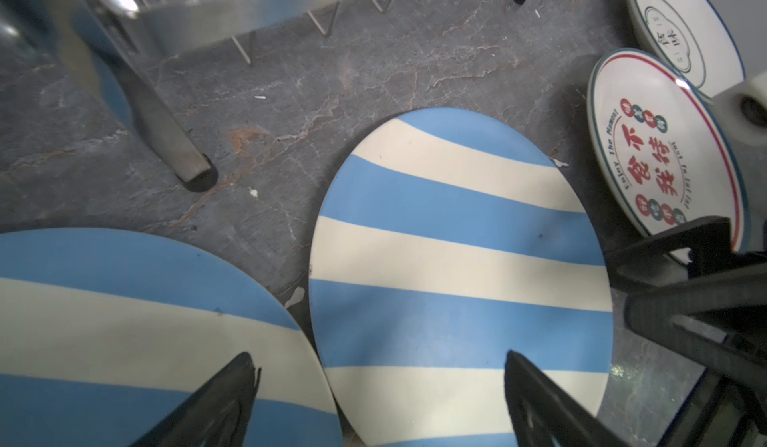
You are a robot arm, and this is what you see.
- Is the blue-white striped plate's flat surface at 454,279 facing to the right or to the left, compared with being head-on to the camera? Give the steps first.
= Normal (right, down, forward): (0.32, -0.19, -0.93)
Result: to the right
